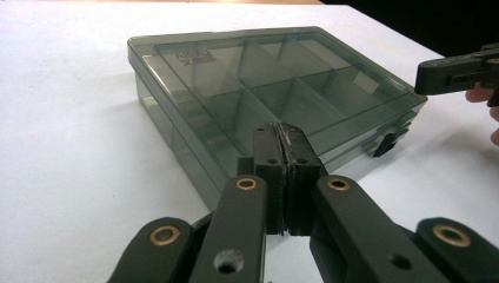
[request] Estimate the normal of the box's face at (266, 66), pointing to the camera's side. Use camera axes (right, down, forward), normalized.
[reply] [0.21, -0.71, -0.67]
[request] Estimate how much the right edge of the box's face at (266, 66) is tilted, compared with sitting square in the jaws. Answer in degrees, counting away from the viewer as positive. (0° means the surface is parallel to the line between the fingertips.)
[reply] 12
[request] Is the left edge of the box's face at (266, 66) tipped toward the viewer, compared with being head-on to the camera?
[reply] Yep
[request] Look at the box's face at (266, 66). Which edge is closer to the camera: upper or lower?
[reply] Lower
